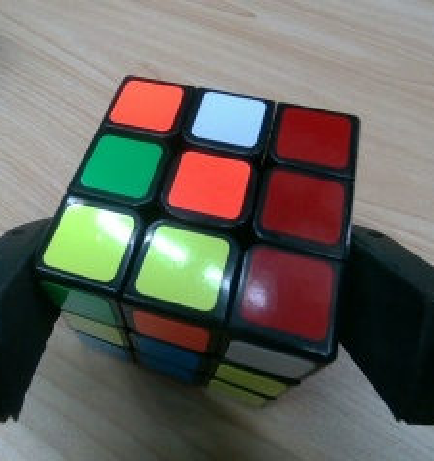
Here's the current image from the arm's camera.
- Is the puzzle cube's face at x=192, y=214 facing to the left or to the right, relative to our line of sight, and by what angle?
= 1° right.
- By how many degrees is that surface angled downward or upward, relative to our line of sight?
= 30° up.
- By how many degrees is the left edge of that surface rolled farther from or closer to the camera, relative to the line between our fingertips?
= 5° farther.
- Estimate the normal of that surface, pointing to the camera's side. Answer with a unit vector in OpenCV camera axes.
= (0.06, -0.46, -0.88)
